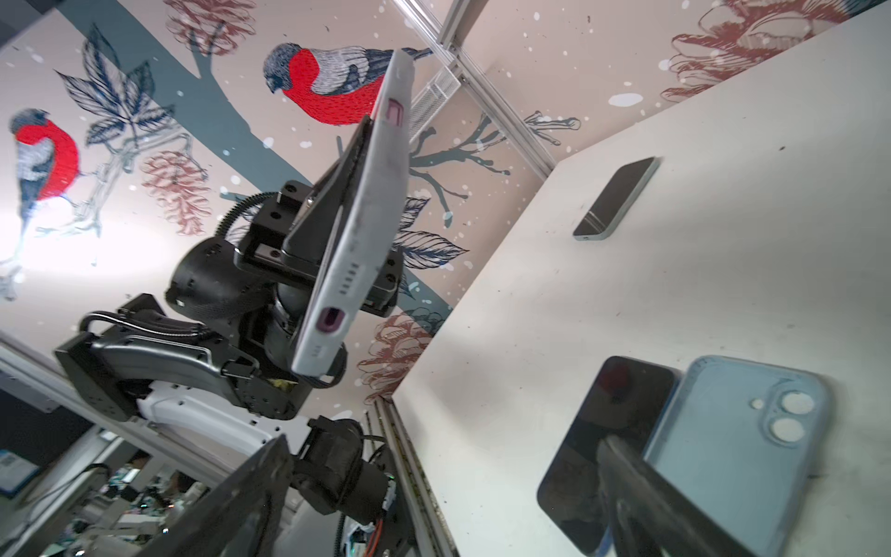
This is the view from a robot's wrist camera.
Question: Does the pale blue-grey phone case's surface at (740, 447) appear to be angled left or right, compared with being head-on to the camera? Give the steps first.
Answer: Normal (right, down, forward): (-0.73, -0.63, -0.25)
Result: Left

